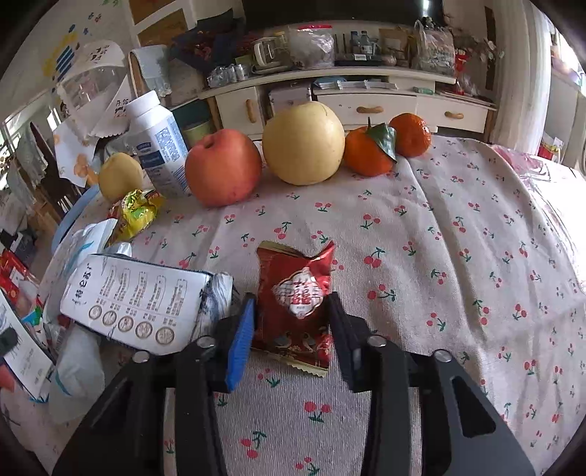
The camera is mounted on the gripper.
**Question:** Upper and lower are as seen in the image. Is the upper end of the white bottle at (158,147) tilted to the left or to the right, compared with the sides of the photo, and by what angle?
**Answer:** 19° left

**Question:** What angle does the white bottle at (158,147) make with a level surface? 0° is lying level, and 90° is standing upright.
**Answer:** 81°

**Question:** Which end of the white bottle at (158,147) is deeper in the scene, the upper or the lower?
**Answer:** lower

